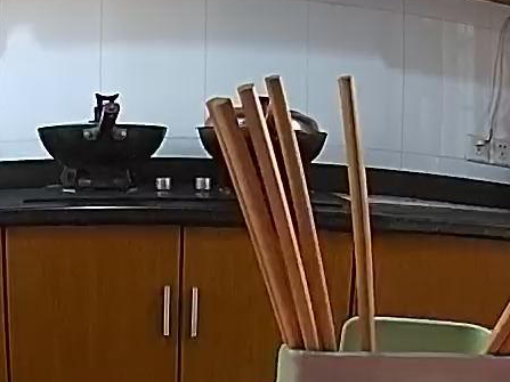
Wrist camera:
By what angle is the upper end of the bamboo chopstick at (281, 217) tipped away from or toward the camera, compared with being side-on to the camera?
toward by 26°
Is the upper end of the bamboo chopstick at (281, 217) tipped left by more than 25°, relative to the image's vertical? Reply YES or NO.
NO
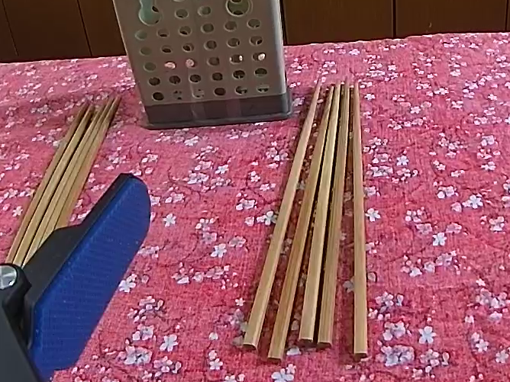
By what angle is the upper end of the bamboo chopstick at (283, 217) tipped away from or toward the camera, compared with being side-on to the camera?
away by 46°
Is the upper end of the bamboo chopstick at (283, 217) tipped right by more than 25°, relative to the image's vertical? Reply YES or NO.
NO
